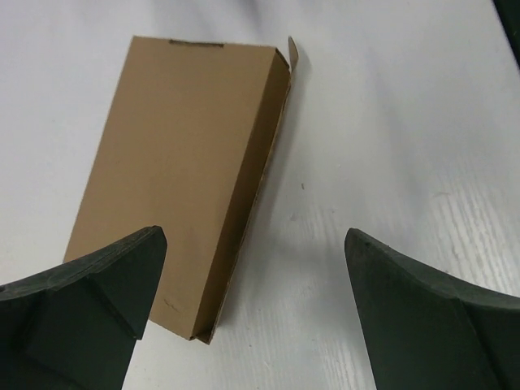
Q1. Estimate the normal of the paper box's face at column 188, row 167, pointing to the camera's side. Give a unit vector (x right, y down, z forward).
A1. [-0.35, -0.11, -0.93]

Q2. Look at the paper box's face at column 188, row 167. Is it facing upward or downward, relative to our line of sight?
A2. Up

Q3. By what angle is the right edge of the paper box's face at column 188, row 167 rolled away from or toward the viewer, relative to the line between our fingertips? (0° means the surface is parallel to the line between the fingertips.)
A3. Toward by 19 degrees

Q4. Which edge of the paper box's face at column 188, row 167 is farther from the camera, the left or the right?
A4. Left

